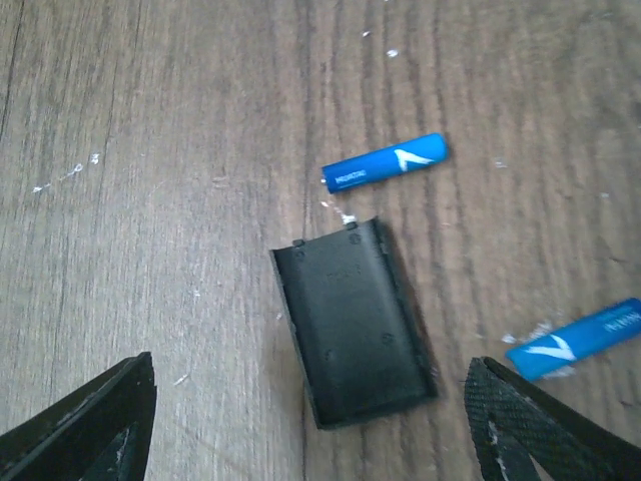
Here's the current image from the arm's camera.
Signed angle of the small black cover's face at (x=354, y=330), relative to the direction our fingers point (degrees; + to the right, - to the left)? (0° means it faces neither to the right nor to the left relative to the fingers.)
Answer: -8
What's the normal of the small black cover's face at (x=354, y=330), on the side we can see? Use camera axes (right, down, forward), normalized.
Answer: x=-0.12, y=-0.18, z=-0.98
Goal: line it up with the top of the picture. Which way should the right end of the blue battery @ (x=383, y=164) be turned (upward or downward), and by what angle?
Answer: Turn it 16 deg downward.
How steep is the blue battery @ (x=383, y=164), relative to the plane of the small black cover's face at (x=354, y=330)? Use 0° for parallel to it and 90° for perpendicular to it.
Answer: 0 deg.
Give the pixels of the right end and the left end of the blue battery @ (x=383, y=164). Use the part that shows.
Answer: (x=446, y=145) and (x=323, y=181)
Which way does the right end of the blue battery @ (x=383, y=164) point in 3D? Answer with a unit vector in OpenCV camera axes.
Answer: x=0.96, y=-0.27, z=-0.07
